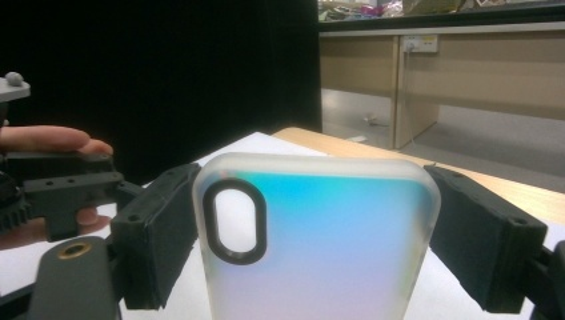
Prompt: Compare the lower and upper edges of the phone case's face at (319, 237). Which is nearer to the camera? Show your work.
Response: Normal (right, down, forward): (-0.03, 0.37, -0.93)
Result: the upper edge

